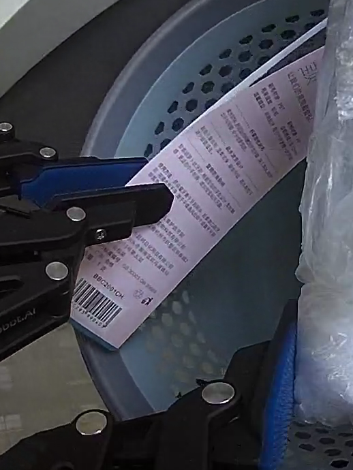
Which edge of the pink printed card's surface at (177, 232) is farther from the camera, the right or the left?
the right edge
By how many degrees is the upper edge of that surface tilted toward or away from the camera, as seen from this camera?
toward the camera by 28 degrees
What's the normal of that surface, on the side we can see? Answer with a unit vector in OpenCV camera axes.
(0.34, 0.44, -0.83)
